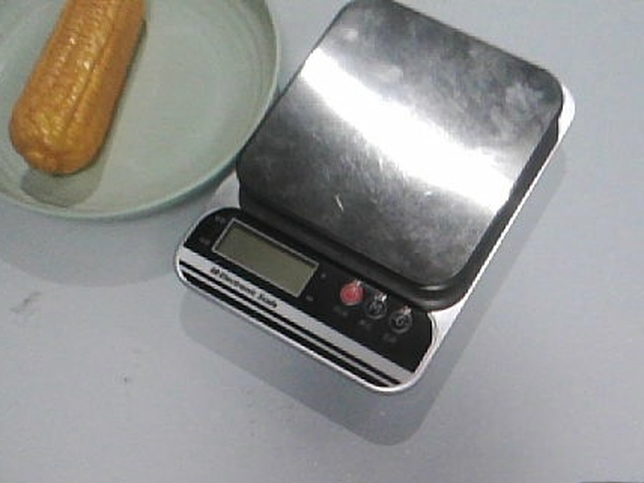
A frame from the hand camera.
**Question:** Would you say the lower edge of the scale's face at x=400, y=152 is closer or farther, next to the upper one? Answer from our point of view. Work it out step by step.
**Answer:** Normal (right, down, forward): x=-0.10, y=-0.45, z=-0.89
Result: closer

